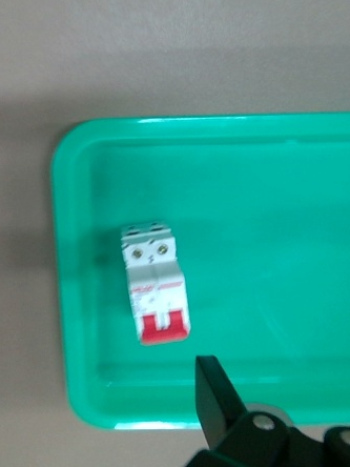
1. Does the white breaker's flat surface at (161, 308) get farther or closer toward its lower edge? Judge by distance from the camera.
farther
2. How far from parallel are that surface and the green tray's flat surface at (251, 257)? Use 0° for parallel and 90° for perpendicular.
8°
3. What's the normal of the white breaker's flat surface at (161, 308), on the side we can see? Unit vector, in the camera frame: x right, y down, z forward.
[0.14, 0.25, -0.96]
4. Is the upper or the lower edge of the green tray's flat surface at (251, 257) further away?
the lower edge
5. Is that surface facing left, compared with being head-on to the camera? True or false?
false
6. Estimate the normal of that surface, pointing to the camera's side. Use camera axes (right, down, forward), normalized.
[0.16, 0.37, -0.91]
